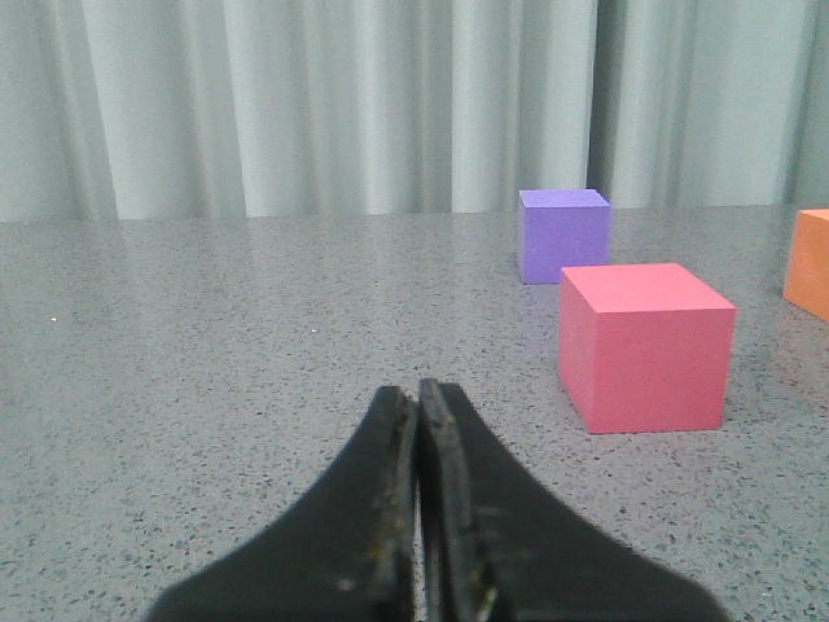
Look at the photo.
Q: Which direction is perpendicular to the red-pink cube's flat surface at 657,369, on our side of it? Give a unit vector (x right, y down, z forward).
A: x=0.01, y=0.39, z=-0.92
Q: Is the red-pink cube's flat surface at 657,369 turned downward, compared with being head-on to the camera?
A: yes
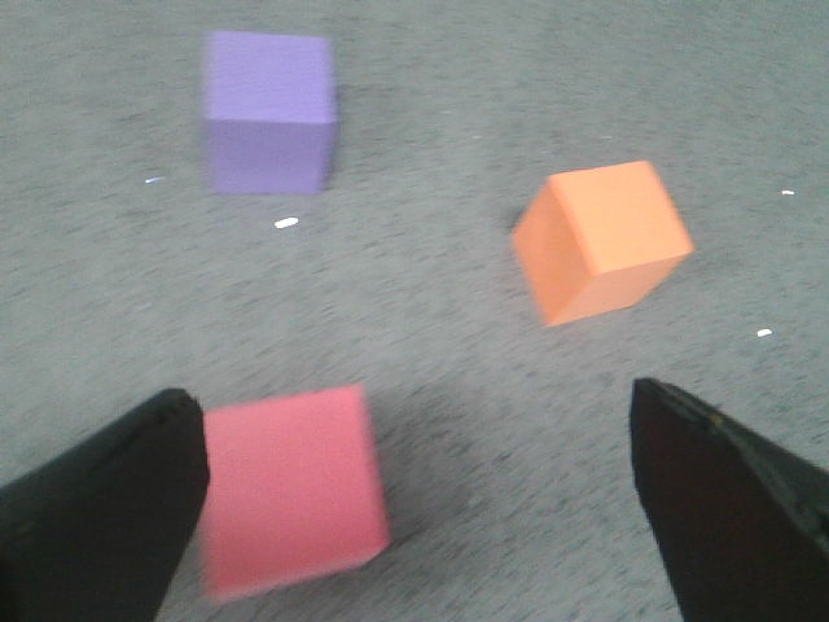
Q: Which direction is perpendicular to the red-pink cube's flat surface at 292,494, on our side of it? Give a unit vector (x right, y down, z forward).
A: x=0.19, y=-0.41, z=-0.89
